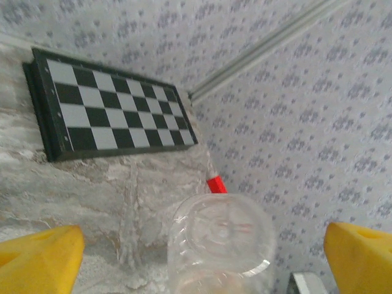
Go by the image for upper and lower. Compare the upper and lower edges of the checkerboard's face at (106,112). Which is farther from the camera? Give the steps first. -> Normal (right, down, forward): (0.75, -0.41, -0.52)
Result: upper
